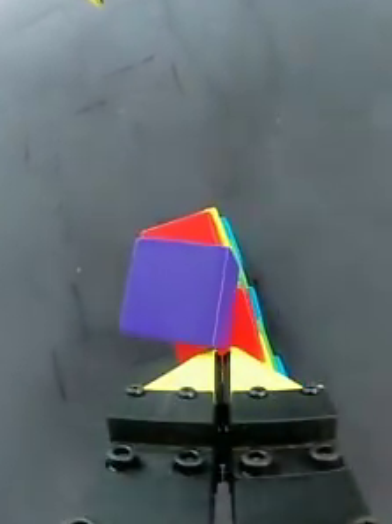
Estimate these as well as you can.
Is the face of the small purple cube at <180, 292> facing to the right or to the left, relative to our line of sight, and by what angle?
13° left

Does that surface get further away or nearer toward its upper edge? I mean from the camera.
Further away

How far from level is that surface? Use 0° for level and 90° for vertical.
2°

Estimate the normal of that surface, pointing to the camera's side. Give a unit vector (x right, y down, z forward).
(-0.18, -0.26, -0.95)

